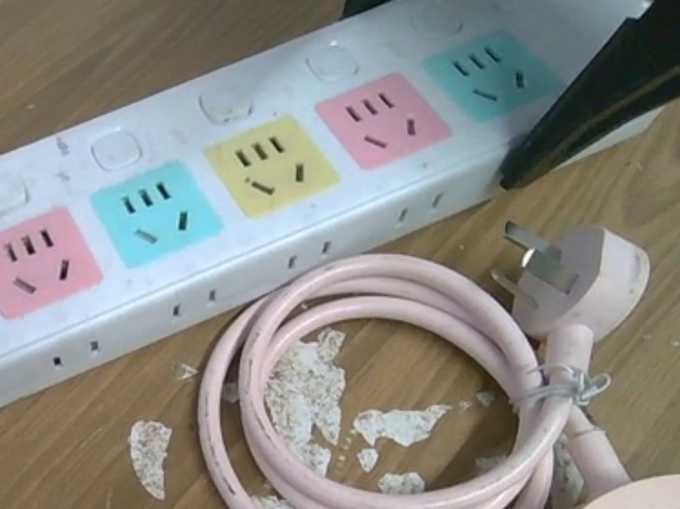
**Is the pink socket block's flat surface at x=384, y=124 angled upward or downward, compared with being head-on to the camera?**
up

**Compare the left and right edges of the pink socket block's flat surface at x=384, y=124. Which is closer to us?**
left

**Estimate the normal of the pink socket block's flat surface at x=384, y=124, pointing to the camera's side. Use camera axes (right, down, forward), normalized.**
[0.19, -0.58, -0.79]

